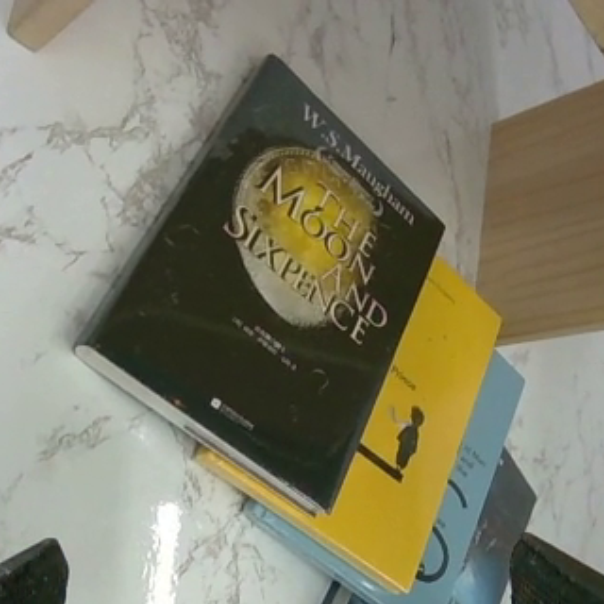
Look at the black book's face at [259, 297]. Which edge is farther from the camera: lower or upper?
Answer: the upper edge
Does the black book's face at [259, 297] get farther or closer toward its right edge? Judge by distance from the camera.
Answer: farther
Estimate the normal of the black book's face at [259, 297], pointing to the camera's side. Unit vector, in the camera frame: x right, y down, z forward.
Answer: x=0.58, y=-0.31, z=-0.76
